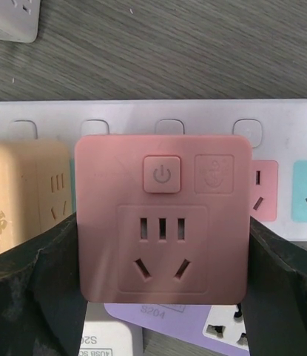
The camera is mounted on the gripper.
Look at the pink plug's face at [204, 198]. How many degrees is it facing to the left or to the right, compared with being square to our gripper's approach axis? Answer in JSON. {"direction": "left", "degrees": 2}
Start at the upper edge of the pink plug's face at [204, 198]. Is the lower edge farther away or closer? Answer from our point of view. Farther away.
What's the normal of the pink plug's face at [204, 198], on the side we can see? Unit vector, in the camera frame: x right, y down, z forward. [-0.09, 0.10, -0.99]
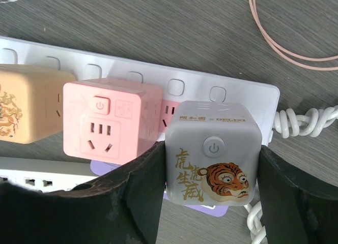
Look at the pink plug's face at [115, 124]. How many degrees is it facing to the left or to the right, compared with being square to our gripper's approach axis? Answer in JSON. {"direction": "left", "degrees": 1}
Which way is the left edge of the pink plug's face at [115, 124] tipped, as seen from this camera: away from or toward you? Away.
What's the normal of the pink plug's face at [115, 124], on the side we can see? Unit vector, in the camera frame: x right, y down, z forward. [-0.22, 0.24, -0.94]
